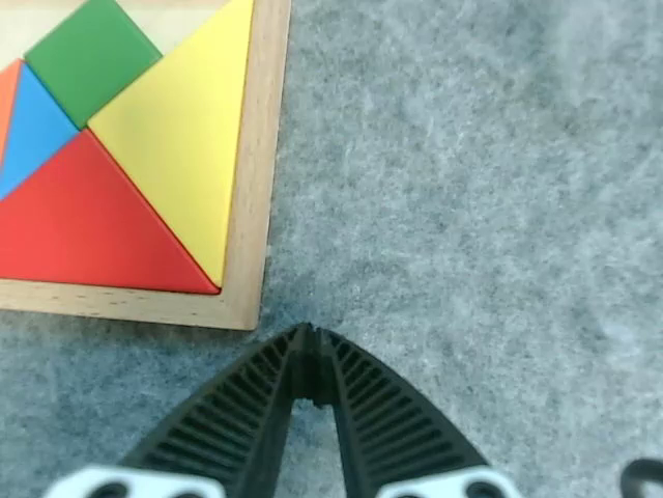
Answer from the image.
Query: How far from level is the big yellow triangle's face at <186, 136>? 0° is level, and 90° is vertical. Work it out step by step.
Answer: Normal (right, down, forward): (-0.09, -0.15, -0.98)
Up: (-0.12, -0.16, -0.98)
Result: 2°.
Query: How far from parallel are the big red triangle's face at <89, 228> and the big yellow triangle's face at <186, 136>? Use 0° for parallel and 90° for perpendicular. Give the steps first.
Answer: Normal (right, down, forward): (-0.12, -0.14, -0.98)
Other normal: (-0.09, -0.15, -0.98)
Result: 2°.
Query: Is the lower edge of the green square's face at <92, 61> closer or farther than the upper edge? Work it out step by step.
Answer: Normal (right, down, forward): (-0.10, -0.17, -0.98)
Result: Closer.
